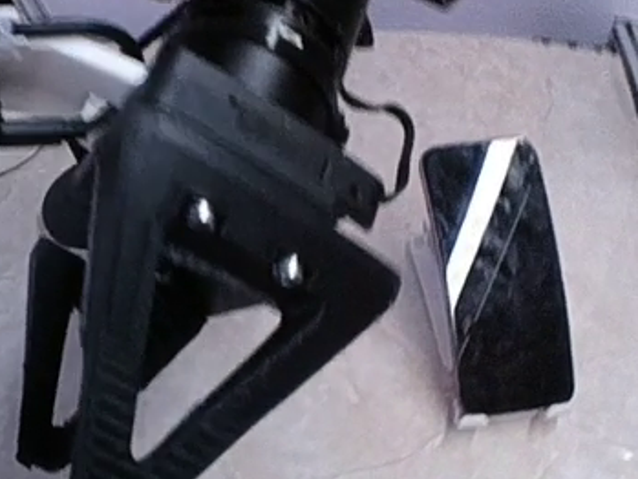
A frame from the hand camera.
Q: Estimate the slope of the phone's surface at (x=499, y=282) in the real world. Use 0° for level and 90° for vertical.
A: 40 degrees
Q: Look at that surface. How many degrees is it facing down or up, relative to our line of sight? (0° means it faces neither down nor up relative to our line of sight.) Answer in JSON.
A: {"direction": "up", "degrees": 2}
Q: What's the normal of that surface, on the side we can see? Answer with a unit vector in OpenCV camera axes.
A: x=0.00, y=-0.10, z=-0.99
